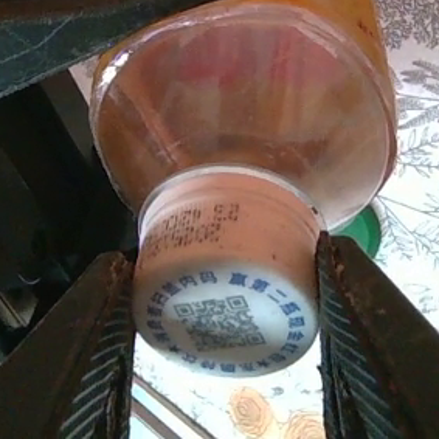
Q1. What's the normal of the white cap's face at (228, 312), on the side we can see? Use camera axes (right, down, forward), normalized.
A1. (-0.10, 0.67, -0.74)

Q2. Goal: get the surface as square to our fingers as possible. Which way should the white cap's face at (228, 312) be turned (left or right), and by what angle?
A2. Turn it right by 7 deg

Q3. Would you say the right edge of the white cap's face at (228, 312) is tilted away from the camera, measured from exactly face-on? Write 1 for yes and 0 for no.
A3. 0

